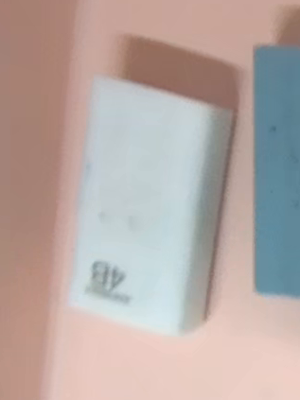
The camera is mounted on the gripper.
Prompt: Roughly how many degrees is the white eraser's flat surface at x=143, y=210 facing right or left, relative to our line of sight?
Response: 30 deg left

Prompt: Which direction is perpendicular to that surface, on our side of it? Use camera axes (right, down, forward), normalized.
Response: (-0.48, 0.08, -0.87)

